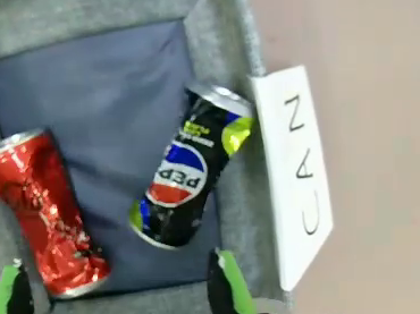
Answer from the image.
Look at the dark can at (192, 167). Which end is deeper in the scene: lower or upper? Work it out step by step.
Ends: lower (150, 242); upper (232, 92)
Axis, upper to lower (right, down, forward): (-0.46, 0.82, 0.34)
Result: The lower end.
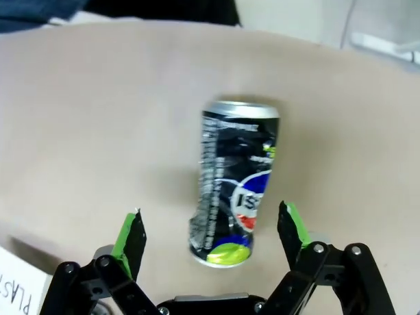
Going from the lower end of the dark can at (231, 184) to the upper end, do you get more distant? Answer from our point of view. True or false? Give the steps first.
Ends: upper (245, 101); lower (214, 266)
Axis, lower to upper (right, down, forward): (0.15, -0.96, -0.25)
Result: False.
